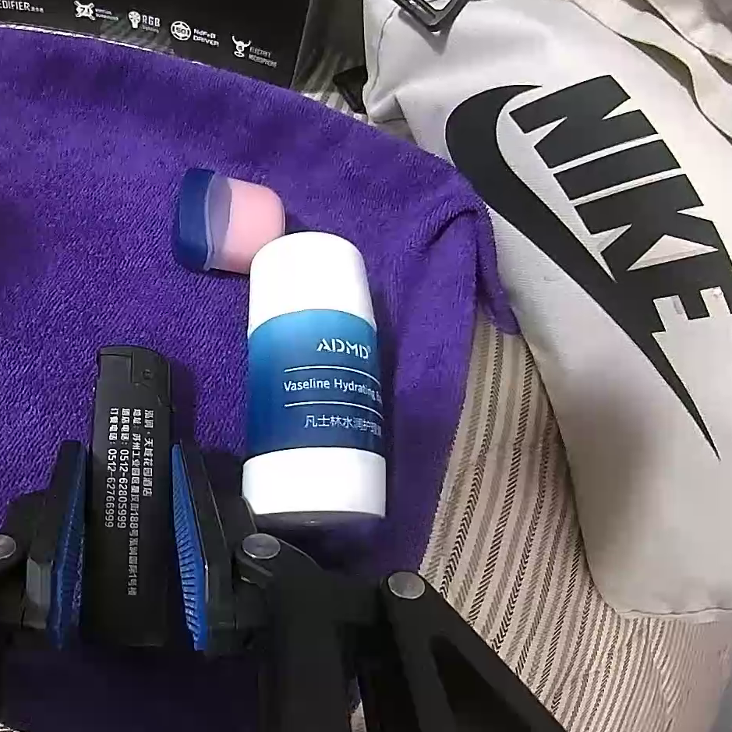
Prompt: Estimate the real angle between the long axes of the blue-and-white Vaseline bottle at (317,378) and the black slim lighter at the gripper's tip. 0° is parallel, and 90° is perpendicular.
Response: 7 deg

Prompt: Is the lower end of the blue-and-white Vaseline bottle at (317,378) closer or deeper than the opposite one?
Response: closer

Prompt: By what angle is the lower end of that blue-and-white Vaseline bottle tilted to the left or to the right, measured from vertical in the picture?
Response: 1 deg to the right

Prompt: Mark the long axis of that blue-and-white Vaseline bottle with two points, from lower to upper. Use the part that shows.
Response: (313,524) and (310,231)

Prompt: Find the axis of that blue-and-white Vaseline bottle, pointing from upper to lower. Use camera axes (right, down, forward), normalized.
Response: (0.07, 0.90, -0.43)

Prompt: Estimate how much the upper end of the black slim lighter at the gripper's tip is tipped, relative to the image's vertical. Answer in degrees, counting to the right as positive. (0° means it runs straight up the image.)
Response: 3

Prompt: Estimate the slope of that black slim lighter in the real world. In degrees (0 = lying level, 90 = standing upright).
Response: 5 deg

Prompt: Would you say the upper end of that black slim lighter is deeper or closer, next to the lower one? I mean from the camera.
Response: deeper

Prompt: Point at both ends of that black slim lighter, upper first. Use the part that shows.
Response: (138,346) and (122,646)

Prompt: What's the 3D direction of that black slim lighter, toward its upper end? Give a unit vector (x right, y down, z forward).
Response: (-0.19, -0.88, 0.44)

